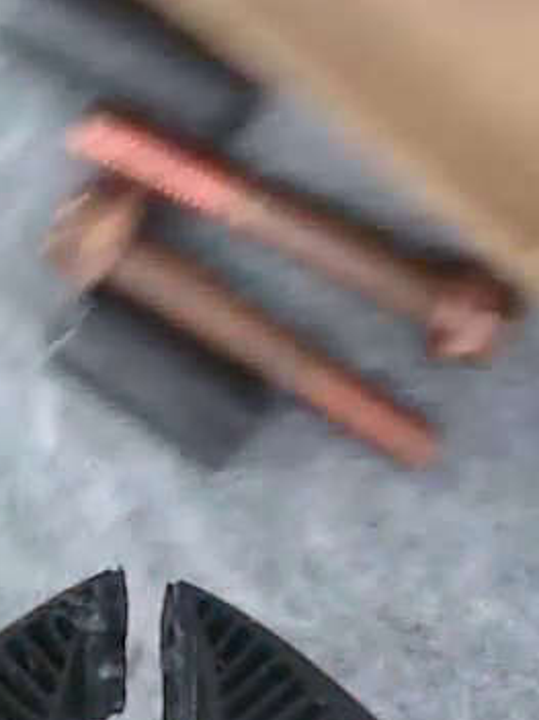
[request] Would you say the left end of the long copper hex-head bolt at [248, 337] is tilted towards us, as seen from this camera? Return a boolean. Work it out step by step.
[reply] Ends: left [57, 214]; right [435, 456]
Axis, right to left (right, down, forward): x=-0.81, y=-0.51, z=-0.30
Result: True
